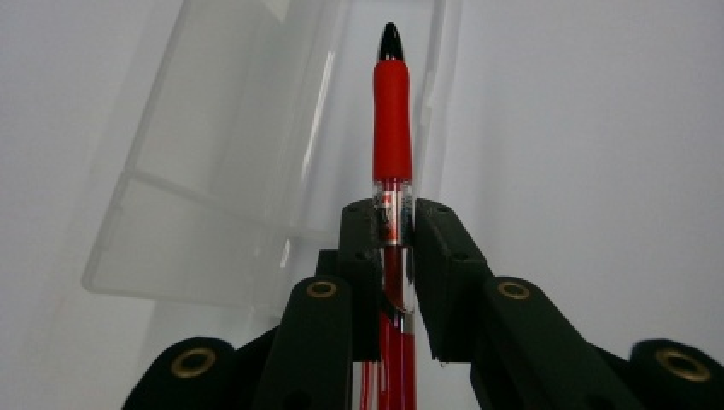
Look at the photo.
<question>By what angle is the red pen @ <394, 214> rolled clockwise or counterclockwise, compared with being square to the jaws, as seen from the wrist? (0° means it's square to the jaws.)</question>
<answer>CCW by 2°</answer>
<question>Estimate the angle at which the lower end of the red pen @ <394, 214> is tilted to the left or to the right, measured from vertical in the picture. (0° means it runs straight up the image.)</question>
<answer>right by 2°</answer>
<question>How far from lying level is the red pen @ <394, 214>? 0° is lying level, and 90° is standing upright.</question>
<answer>6°</answer>
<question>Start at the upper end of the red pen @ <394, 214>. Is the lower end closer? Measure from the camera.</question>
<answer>yes</answer>
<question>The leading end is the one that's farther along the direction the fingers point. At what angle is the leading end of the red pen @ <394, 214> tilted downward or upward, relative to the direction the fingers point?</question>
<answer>up by 62°</answer>
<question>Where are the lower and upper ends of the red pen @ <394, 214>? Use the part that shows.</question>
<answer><402, 409> and <387, 23></answer>
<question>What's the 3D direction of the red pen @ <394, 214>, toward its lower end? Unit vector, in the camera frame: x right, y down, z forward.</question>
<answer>x=0.02, y=0.98, z=-0.18</answer>
